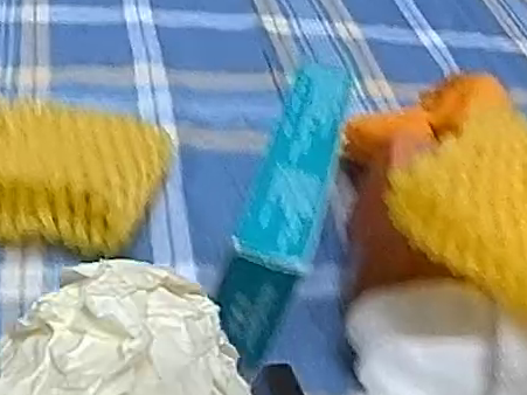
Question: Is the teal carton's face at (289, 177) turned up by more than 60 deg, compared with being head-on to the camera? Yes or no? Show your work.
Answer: Normal (right, down, forward): x=0.18, y=-0.68, z=-0.71
Result: No

